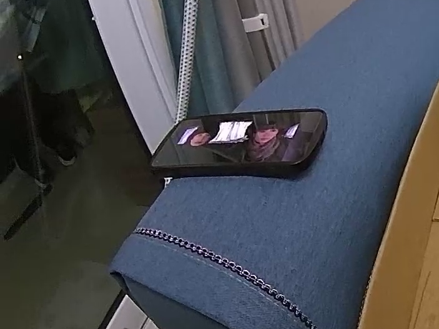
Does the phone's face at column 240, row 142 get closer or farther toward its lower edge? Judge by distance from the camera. Closer
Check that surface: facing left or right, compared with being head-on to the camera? Left
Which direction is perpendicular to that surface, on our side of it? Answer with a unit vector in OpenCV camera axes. x=-0.34, y=-0.75, z=-0.56
